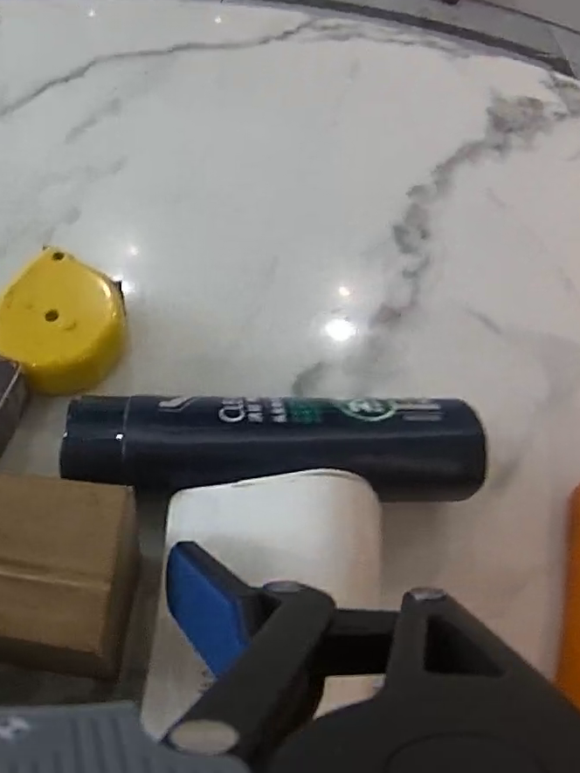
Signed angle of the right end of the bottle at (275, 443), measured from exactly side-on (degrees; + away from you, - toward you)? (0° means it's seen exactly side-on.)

10

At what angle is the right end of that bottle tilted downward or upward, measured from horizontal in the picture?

down by 1 deg

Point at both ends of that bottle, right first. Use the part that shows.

(487, 445) and (60, 437)

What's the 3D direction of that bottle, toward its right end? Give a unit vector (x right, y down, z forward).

[0.98, 0.02, 0.18]

